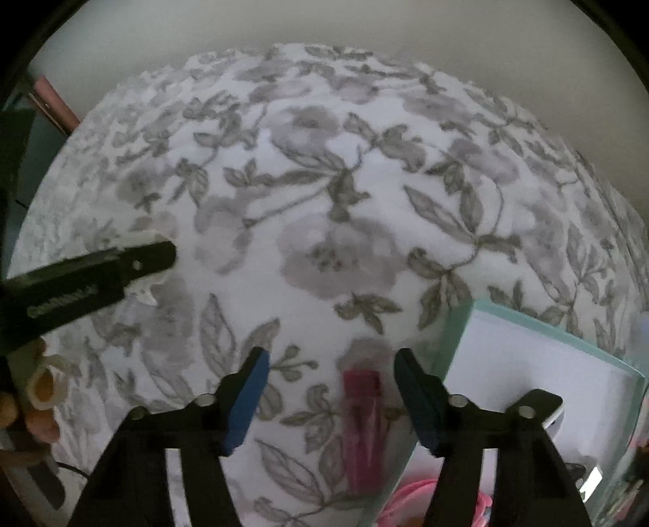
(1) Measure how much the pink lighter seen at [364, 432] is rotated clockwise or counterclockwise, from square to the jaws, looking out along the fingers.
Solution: Counterclockwise by 3 degrees
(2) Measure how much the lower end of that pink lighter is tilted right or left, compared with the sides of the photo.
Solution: Right by 1 degree
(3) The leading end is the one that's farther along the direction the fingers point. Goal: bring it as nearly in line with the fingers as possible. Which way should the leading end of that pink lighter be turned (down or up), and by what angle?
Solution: Turn it down by 62 degrees
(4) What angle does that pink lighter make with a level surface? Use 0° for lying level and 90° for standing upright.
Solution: 0 degrees
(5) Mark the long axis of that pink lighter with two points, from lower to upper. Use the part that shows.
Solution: [364, 494] and [361, 369]
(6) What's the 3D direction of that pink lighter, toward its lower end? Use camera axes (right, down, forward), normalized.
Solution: x=0.04, y=0.95, z=-0.31
